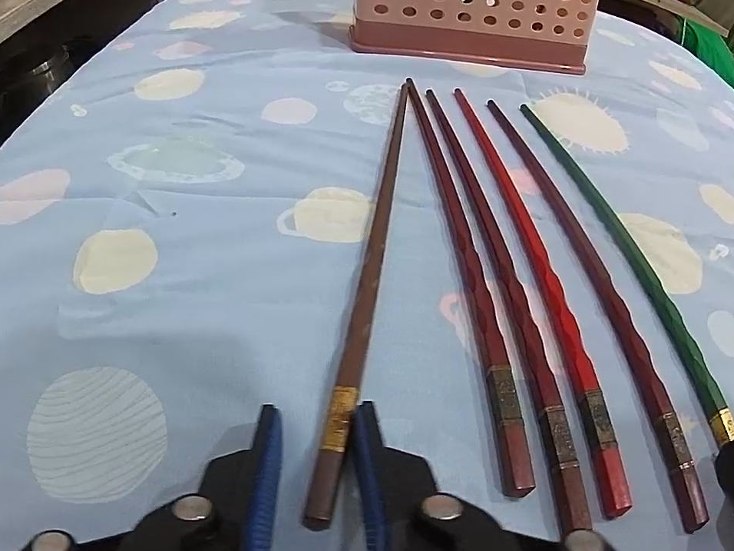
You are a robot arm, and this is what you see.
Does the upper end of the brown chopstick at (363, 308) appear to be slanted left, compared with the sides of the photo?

No.

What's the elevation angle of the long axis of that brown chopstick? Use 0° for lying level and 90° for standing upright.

1 degree.

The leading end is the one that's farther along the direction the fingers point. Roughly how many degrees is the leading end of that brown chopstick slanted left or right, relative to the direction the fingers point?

15 degrees right.

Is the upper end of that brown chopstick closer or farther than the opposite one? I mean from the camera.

Farther.

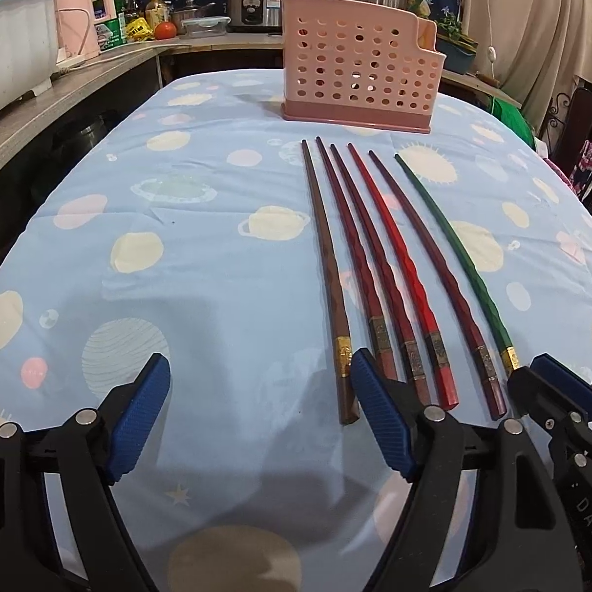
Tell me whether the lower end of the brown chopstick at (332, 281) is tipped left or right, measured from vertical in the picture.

Right.

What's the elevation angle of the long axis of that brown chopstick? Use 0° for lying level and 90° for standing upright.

1 degree.

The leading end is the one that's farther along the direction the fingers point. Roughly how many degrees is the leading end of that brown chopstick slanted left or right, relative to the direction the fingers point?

2 degrees right.

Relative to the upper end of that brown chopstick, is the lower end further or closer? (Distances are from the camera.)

Closer.

